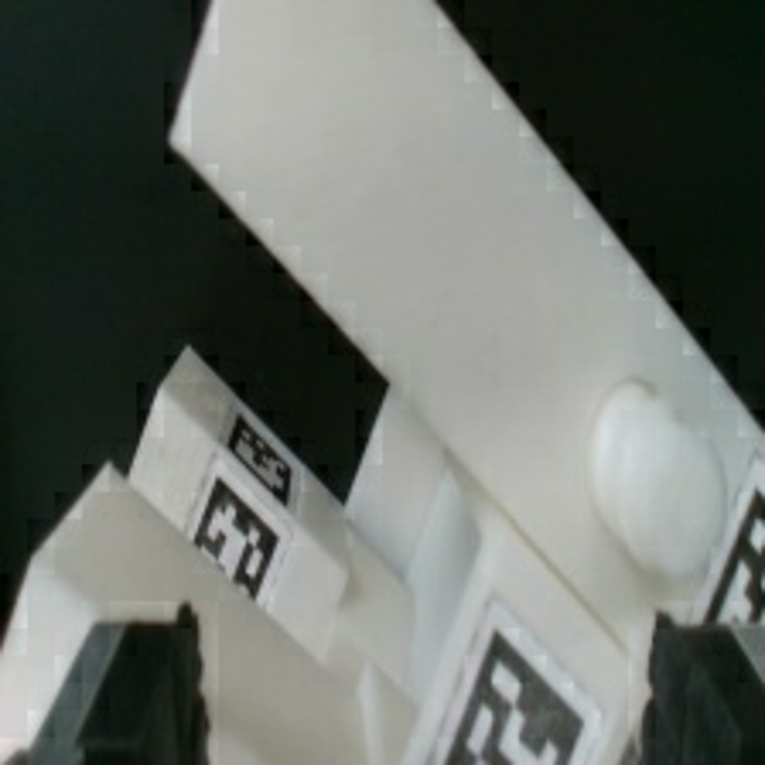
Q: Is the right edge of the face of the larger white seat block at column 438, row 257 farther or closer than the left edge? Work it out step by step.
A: Normal (right, down, forward): x=0.13, y=0.19, z=-0.97
Result: farther
